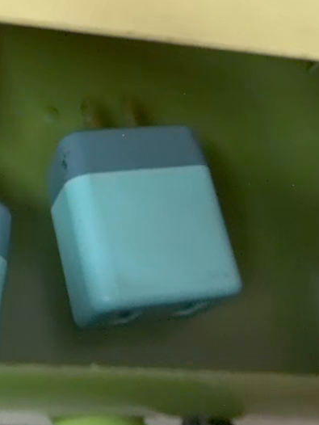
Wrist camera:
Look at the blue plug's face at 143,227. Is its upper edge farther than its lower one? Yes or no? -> yes
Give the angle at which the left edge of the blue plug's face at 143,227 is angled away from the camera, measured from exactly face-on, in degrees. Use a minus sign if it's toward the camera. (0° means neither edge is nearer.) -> -20
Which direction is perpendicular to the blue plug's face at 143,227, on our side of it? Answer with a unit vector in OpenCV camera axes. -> (0.34, -0.40, -0.85)
